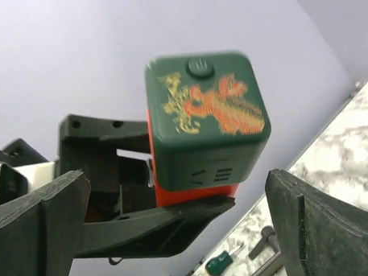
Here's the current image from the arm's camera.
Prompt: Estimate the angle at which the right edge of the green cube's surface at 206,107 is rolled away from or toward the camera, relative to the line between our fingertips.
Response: Away from the camera by 3°

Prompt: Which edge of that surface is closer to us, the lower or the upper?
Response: The lower edge

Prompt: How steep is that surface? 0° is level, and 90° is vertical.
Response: 59°

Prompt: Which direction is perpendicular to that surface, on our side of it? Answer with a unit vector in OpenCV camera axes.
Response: x=0.03, y=-0.43, z=-0.90

